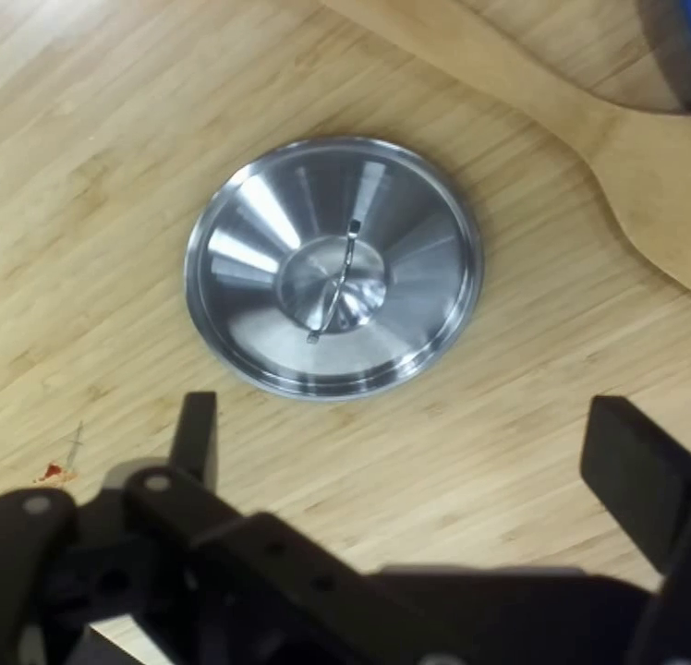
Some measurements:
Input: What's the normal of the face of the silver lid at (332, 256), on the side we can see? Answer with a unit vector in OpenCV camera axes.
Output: x=0.09, y=0.56, z=-0.82
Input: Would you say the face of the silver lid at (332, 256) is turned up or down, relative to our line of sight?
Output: down
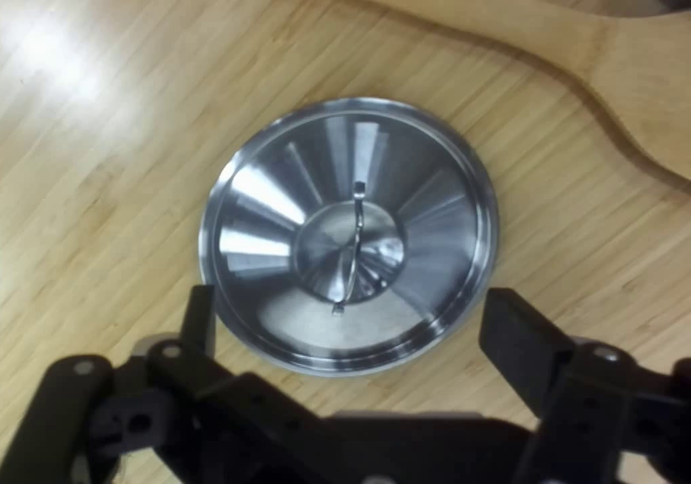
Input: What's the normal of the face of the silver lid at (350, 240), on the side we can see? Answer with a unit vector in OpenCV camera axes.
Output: x=0.18, y=0.38, z=-0.91
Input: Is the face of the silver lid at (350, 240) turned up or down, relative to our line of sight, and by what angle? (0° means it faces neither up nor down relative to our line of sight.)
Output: down by 23 deg
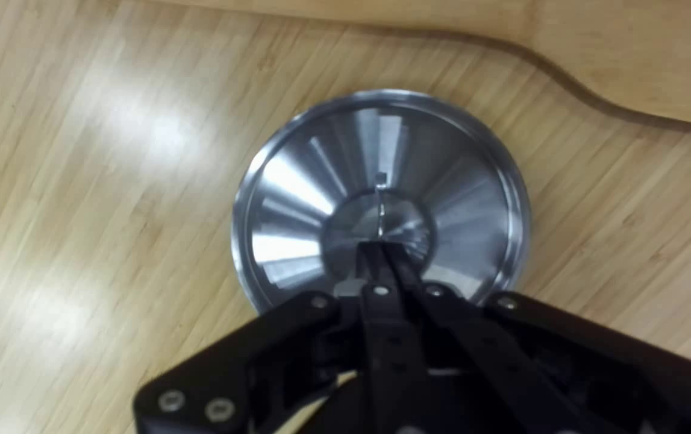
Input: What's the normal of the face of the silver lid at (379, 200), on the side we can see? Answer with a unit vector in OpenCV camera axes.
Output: x=0.00, y=0.16, z=-0.99
